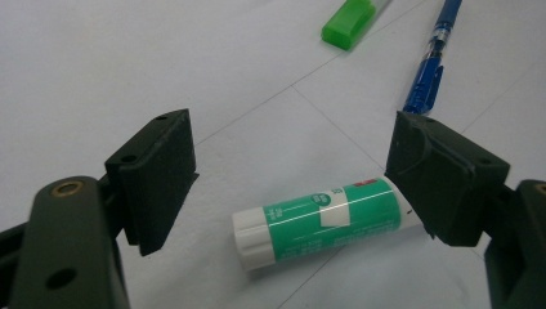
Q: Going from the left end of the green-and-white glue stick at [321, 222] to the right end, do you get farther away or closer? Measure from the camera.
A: farther away
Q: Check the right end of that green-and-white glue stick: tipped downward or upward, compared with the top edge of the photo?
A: up
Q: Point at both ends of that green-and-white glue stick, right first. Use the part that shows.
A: [410, 196] and [236, 245]
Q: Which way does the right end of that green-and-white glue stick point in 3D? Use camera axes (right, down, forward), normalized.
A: [0.96, -0.24, 0.12]
